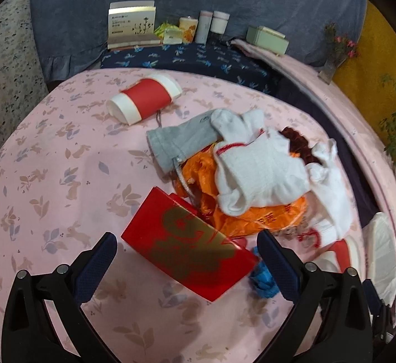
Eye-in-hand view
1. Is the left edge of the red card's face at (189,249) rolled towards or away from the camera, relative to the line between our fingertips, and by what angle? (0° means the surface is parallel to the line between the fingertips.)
Away by 14°.
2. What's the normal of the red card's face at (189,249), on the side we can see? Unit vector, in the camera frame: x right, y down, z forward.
[-0.16, 0.06, -0.99]
